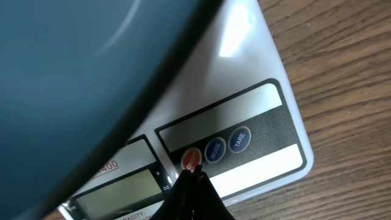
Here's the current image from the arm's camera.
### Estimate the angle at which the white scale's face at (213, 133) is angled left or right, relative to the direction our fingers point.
left by 1 degree

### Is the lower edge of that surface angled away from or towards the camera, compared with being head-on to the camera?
away

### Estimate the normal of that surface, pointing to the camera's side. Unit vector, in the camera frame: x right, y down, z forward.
x=-0.03, y=0.23, z=-0.97

